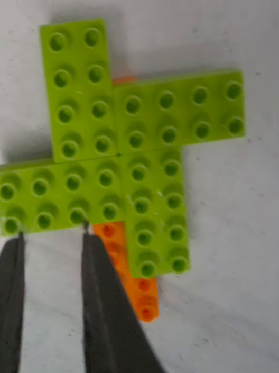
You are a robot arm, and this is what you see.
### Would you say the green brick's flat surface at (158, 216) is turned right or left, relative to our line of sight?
Right.

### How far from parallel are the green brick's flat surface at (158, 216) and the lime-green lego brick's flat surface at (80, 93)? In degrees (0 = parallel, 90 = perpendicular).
1 deg.

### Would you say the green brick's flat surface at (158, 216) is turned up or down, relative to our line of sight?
Down.

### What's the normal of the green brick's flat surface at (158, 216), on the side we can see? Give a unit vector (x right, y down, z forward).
(0.23, 0.42, -0.88)

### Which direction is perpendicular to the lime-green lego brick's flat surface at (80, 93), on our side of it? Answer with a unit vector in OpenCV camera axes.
(0.23, 0.42, -0.88)

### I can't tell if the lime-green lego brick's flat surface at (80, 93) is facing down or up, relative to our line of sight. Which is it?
Down.

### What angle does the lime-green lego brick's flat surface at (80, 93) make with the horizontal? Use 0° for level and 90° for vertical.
1 deg.

